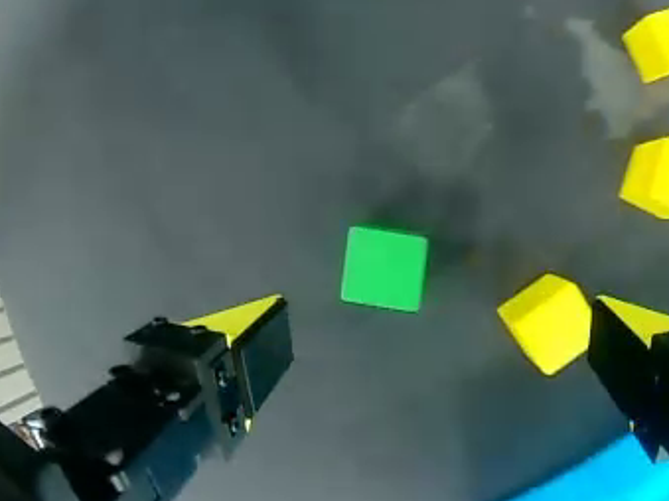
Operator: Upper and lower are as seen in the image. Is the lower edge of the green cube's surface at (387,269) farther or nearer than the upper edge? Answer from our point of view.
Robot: Farther.
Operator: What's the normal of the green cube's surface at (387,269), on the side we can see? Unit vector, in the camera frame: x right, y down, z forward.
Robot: [-0.20, 0.11, -0.98]
